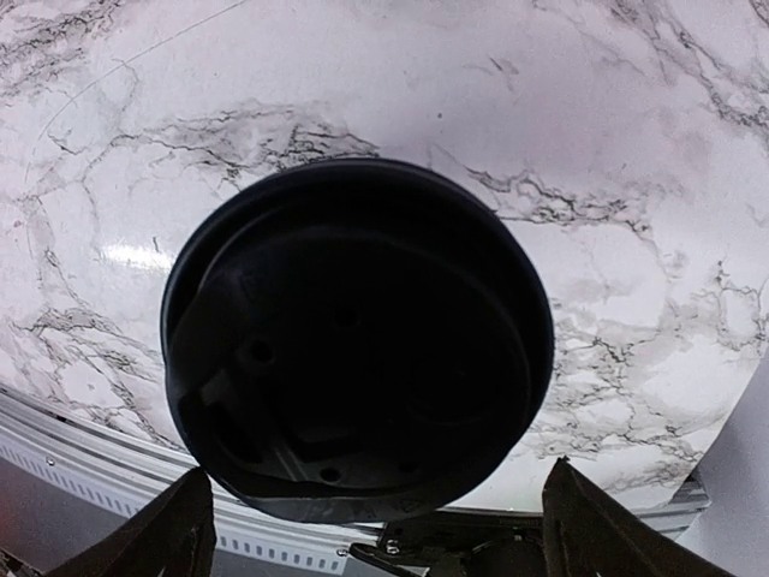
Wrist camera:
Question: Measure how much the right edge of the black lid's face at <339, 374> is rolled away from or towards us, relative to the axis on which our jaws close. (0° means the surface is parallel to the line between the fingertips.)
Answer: 3° towards

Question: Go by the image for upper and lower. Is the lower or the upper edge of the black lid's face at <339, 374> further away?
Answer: lower

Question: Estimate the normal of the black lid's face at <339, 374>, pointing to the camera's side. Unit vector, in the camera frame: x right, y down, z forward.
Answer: [-0.02, 0.39, -0.92]

